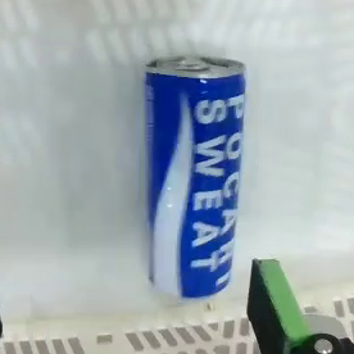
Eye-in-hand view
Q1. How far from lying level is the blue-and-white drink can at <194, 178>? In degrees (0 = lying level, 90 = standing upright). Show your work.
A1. Ends: lower <188, 299>; upper <196, 56>
Axis, upper to lower (right, down, forward): [-0.01, 0.90, 0.44]
Up: [0.17, 0.39, -0.91]
Result: 3 degrees.

